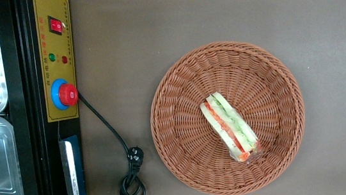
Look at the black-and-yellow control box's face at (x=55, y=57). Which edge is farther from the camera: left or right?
right
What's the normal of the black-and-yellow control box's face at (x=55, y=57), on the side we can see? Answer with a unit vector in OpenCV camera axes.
[0.98, 0.02, -0.22]
